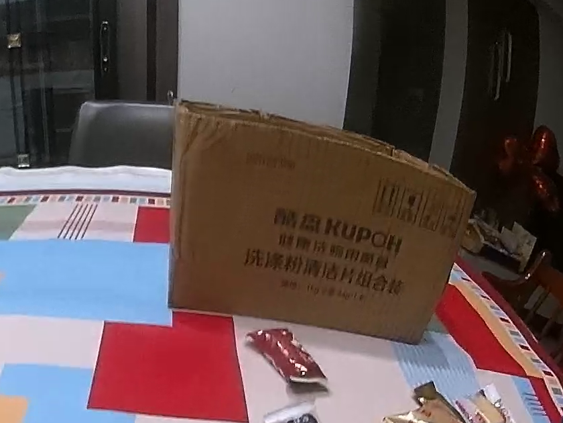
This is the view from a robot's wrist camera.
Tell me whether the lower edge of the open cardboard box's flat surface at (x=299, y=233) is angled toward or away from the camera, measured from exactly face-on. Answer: away
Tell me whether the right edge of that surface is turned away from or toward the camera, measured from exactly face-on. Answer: away
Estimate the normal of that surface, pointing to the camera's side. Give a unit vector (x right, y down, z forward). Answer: [0.20, 0.34, -0.92]
